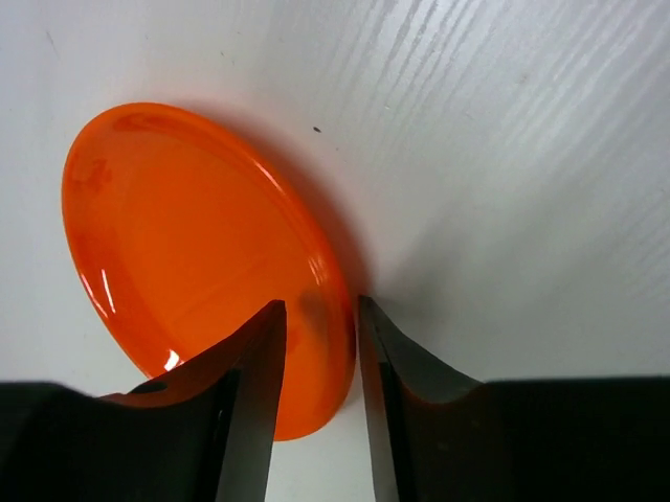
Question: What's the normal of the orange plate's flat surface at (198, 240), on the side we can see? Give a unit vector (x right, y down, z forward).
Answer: [-0.44, 0.42, -0.80]

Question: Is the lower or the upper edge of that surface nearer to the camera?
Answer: Upper

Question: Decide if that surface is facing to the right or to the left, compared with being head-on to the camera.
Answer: Left

